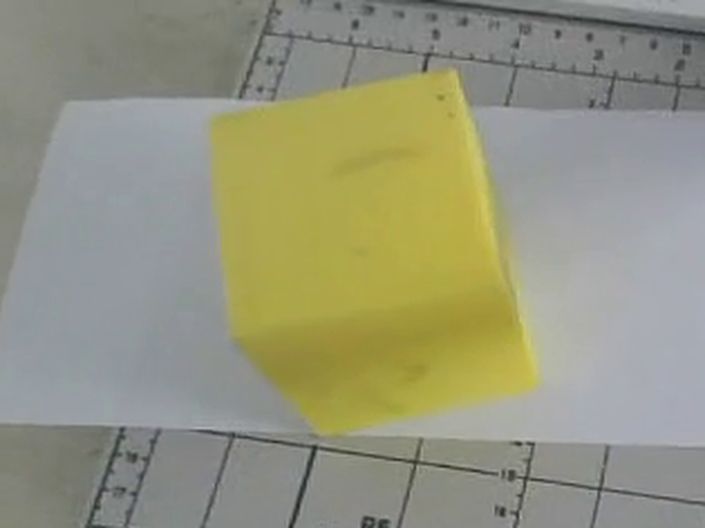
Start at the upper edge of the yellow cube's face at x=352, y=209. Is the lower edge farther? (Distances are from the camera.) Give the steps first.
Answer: Normal (right, down, forward): [-0.28, -0.51, -0.81]
Result: nope
